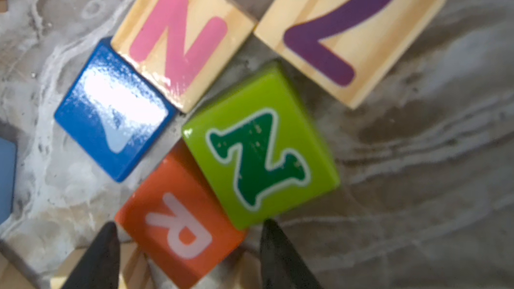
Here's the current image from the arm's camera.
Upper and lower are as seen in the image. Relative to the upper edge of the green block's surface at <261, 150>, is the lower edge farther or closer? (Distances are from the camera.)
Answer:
farther
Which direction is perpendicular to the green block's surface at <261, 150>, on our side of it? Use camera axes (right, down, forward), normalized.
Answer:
x=-0.09, y=0.37, z=-0.92
